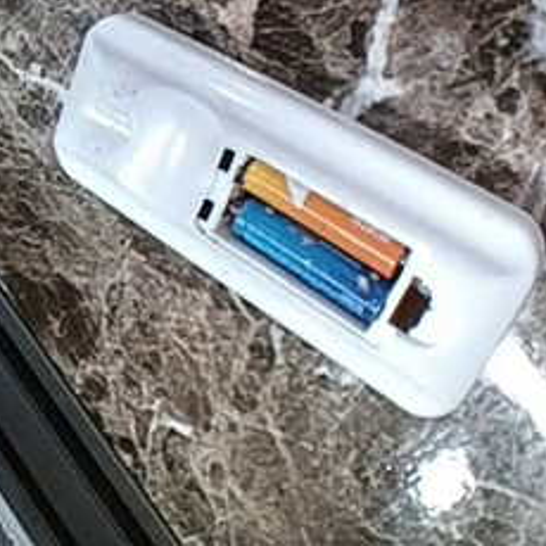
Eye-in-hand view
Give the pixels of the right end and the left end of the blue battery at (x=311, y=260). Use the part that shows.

(x=384, y=306) and (x=238, y=214)

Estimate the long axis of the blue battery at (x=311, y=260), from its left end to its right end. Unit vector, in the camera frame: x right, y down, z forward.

[0.80, 0.53, -0.29]

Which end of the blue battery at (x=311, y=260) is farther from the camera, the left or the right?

left

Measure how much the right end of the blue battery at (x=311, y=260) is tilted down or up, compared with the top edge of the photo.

down by 32 degrees

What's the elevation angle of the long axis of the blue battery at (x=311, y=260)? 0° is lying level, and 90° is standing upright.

2 degrees

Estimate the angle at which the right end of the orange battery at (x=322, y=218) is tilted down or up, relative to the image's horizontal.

down by 31 degrees

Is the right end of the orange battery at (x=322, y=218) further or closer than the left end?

closer

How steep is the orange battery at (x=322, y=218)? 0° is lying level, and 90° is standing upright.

0 degrees

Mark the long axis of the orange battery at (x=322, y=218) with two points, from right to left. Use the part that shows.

(x=401, y=266) and (x=244, y=172)

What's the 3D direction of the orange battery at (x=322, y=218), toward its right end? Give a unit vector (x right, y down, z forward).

[0.81, 0.53, -0.25]

